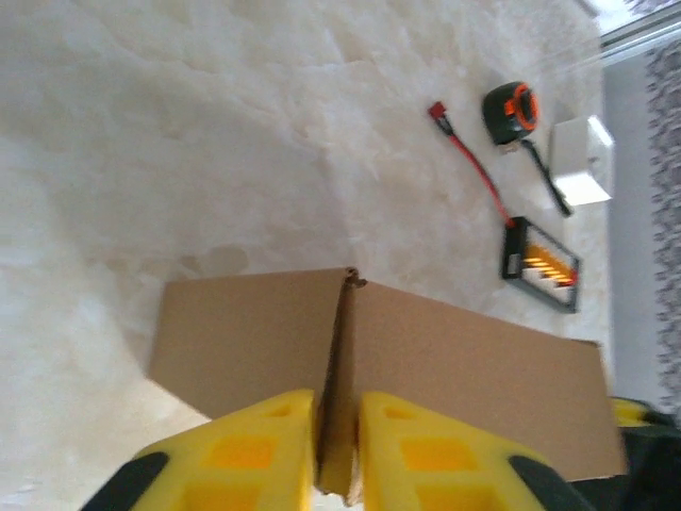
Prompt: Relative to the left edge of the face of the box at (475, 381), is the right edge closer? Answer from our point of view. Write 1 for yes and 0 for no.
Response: 0

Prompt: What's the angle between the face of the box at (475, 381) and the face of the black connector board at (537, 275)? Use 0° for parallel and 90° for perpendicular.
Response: 13 degrees

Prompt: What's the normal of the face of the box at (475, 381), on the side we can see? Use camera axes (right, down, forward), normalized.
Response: [0.59, -0.27, -0.76]

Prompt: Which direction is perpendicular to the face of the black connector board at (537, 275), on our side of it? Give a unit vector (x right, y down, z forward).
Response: [0.61, -0.04, -0.79]

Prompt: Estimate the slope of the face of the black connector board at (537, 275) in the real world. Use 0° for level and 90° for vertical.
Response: 2 degrees

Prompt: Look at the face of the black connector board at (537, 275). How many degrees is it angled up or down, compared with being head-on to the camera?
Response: Up by 2 degrees

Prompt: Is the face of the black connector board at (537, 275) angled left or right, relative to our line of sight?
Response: Right

